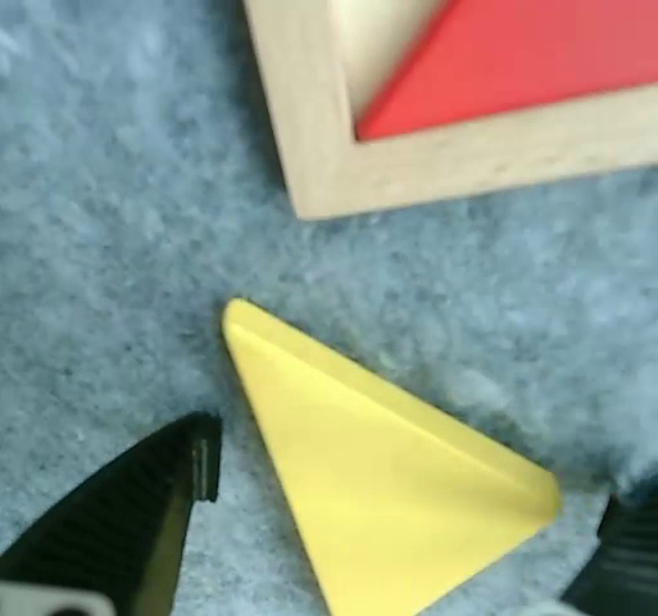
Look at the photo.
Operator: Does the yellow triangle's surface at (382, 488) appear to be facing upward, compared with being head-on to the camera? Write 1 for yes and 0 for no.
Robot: 0
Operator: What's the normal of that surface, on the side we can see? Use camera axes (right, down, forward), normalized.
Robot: x=-0.02, y=0.51, z=-0.86
